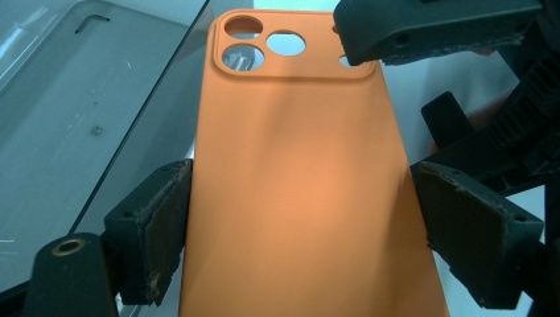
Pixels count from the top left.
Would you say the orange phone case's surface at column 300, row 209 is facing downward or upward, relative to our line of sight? up
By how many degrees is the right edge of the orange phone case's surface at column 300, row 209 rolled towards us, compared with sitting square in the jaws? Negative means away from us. -5
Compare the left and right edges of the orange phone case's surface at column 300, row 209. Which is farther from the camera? right
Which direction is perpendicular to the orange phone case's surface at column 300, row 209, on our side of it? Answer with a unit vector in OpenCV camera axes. [0.09, -0.36, -0.93]
